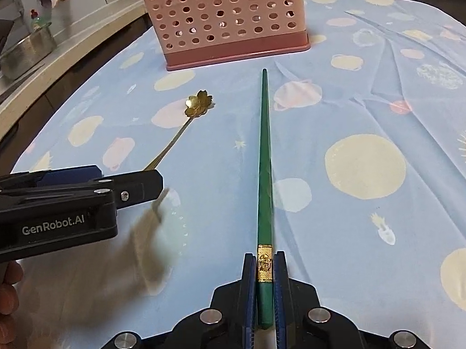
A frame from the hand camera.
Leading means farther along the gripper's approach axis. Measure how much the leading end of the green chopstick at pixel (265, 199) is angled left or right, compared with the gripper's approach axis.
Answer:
0 degrees.
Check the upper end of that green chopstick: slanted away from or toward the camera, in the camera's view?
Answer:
Away.
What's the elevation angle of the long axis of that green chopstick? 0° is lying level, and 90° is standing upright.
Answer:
3 degrees.
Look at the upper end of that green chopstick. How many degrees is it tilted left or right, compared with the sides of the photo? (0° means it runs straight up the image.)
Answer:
0 degrees.
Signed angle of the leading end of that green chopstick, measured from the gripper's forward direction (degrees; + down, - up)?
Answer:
-34
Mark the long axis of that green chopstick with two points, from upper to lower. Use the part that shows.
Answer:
(264, 69) and (265, 328)
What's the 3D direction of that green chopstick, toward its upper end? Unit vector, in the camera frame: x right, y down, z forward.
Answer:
(0.08, -0.70, 0.71)
